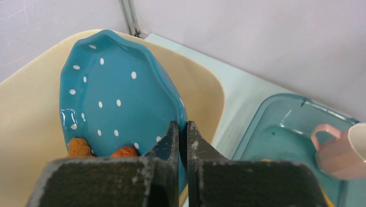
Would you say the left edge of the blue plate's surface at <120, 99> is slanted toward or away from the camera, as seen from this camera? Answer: Away from the camera.
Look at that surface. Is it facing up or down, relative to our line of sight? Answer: Down.
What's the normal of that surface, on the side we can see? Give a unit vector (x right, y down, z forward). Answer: [-0.54, 0.16, -0.83]
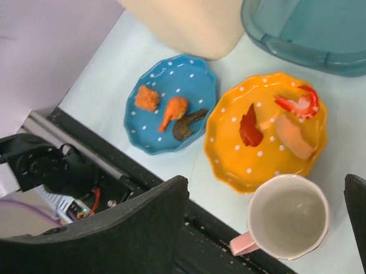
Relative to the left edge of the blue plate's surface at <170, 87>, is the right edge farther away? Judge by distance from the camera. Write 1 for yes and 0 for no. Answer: 0
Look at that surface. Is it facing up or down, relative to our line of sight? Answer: Up.
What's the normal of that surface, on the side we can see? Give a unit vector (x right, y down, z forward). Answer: [-0.57, -0.34, -0.75]
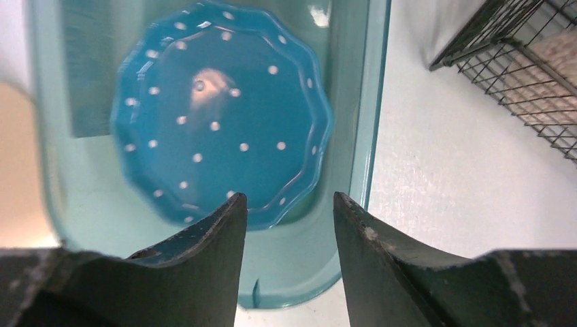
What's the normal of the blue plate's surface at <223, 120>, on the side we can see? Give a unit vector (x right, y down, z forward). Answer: [-0.19, 0.12, -0.97]
